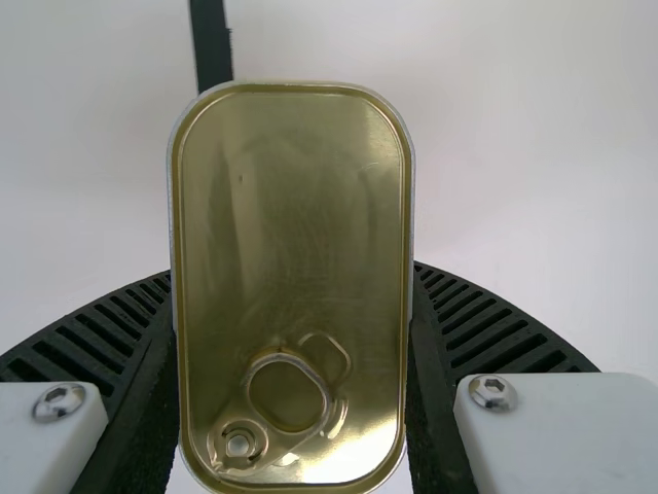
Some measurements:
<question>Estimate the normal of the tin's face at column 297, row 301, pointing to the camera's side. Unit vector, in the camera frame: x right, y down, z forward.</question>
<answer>[0.06, 0.05, -1.00]</answer>
